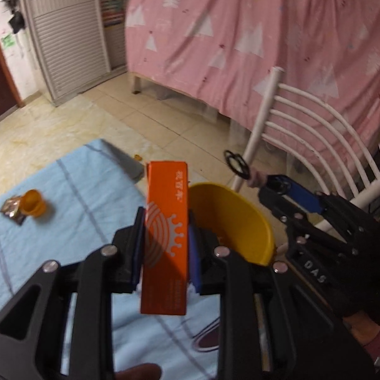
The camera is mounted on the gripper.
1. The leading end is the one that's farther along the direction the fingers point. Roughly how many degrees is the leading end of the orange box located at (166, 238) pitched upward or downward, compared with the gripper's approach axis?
up by 45 degrees
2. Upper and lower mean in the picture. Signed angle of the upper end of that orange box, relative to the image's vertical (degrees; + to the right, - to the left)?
2
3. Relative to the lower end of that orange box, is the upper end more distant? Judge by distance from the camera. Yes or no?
yes
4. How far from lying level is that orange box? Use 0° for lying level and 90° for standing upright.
8 degrees
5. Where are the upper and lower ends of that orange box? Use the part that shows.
(169, 161) and (164, 315)
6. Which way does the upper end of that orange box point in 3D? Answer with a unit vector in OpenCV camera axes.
x=-0.02, y=-0.92, z=0.40
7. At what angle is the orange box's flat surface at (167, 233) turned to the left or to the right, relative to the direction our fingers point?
left by 1 degree
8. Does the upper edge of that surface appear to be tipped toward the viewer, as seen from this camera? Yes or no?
no
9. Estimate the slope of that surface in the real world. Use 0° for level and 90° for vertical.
9 degrees
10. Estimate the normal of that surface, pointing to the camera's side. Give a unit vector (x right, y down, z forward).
x=0.12, y=-0.40, z=-0.91
